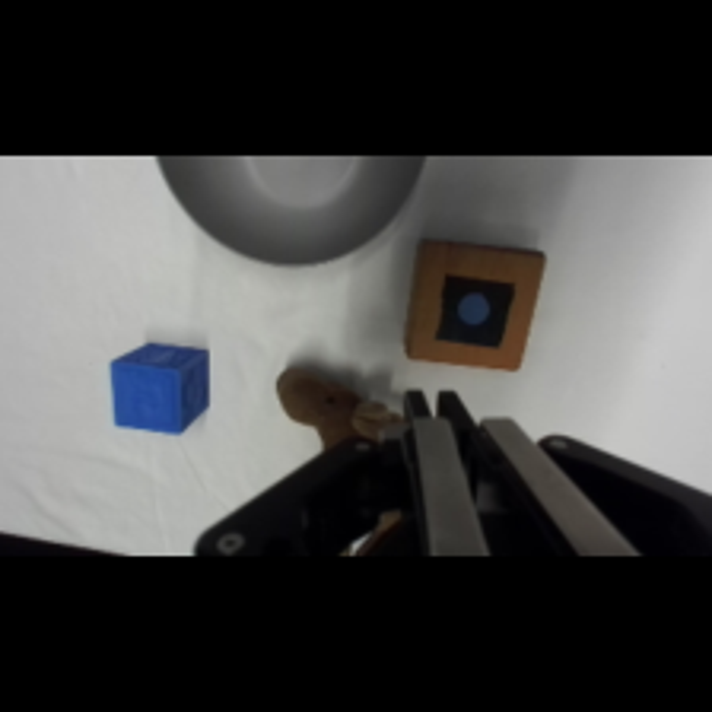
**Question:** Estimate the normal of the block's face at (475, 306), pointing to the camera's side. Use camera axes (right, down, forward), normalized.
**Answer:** [-0.08, 0.33, -0.94]

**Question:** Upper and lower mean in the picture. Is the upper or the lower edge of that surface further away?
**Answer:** Lower

